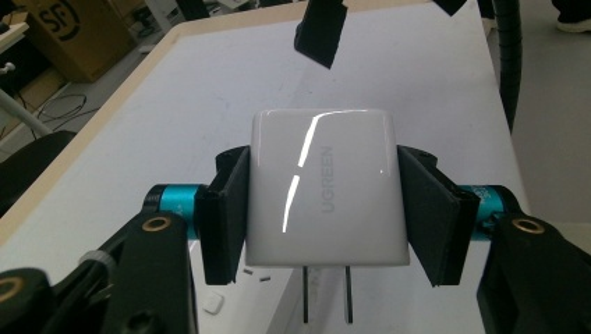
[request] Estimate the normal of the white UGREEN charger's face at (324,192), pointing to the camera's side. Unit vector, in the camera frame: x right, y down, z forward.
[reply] x=-0.04, y=-0.32, z=-0.95
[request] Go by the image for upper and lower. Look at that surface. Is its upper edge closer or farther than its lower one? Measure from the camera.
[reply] farther
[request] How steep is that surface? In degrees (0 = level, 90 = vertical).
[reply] 26°
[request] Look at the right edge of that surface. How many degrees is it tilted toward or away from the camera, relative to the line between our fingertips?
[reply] toward the camera by 2°
